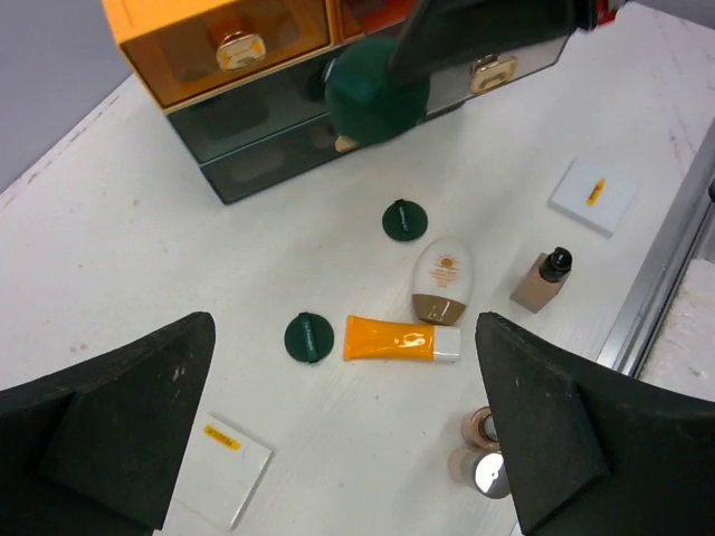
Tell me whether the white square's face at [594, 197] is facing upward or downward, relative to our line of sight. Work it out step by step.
Normal (right, down, forward): (-0.07, -0.41, -0.91)
Result: Up
